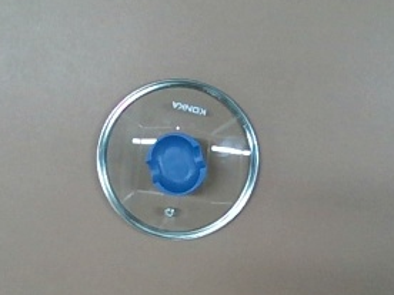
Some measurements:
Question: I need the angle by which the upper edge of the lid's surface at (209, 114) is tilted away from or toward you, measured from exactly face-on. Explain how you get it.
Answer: Normal (right, down, forward): x=0.01, y=0.06, z=-1.00
Result: 0°

